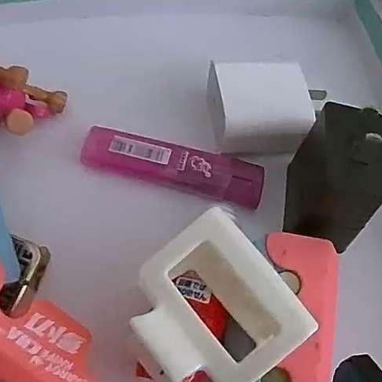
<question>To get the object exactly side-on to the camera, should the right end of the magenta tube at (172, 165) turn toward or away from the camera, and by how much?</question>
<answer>turn it away from the camera by 5°</answer>
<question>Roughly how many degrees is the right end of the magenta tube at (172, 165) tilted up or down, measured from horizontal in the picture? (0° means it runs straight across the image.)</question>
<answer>down by 14°</answer>
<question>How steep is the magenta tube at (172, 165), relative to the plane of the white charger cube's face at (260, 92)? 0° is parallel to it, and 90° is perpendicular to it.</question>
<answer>2°</answer>
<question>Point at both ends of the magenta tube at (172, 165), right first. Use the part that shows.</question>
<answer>(262, 188) and (81, 144)</answer>
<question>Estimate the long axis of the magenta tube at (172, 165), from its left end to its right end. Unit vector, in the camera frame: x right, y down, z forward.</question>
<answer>[0.97, 0.24, -0.04]</answer>
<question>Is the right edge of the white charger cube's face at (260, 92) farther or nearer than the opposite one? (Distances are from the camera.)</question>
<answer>farther</answer>
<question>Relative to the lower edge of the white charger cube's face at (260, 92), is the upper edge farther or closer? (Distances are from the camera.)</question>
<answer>farther</answer>
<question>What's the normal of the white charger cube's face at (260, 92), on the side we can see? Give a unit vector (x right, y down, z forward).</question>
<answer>[0.11, -0.44, -0.89]</answer>
